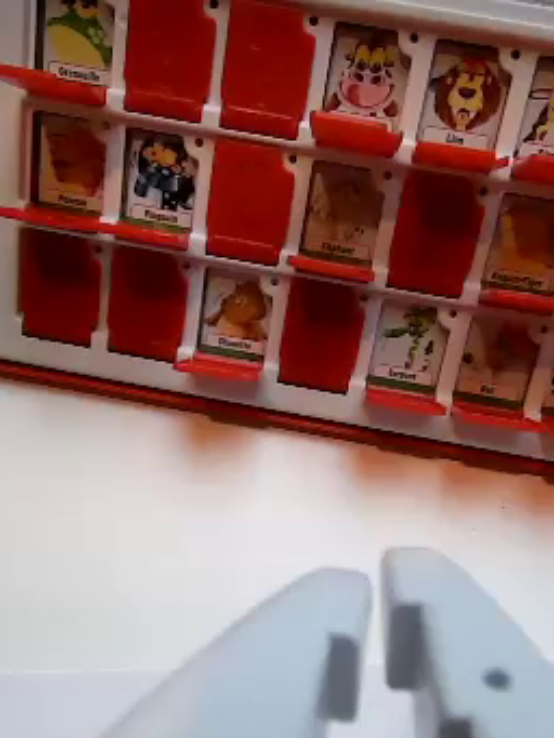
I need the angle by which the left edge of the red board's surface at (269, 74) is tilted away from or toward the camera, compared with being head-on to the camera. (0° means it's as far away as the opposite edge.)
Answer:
6 degrees away
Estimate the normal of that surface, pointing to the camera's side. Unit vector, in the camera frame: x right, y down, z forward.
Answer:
[-0.10, 0.23, -0.97]
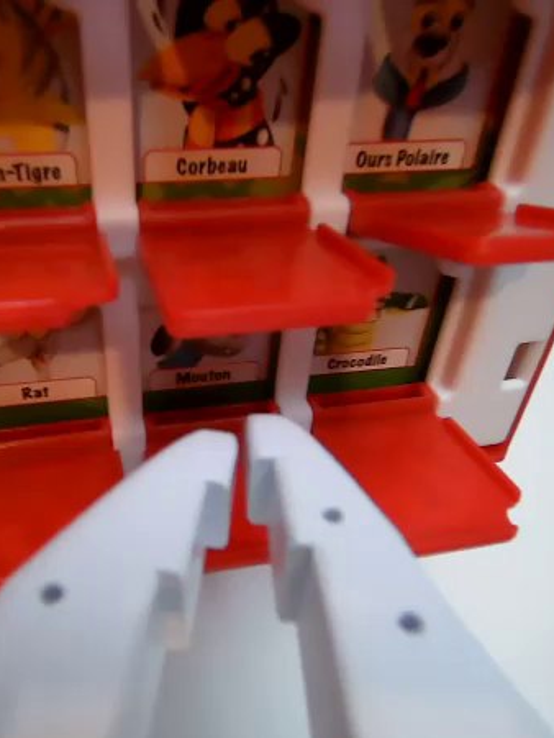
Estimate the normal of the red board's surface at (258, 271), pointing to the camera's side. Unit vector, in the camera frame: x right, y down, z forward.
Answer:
[0.07, -0.89, -0.45]
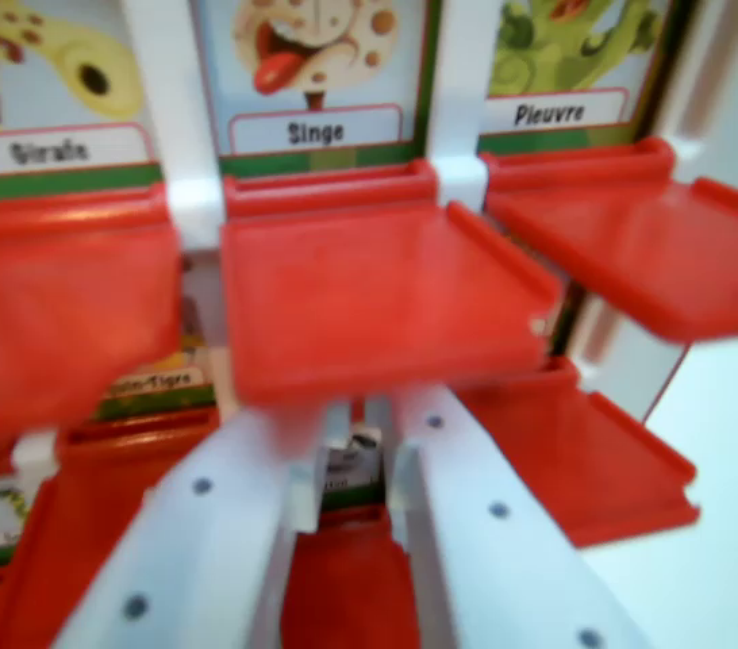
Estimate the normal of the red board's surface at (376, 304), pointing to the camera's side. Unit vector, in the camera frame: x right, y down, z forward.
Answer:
[0.02, -0.78, -0.63]
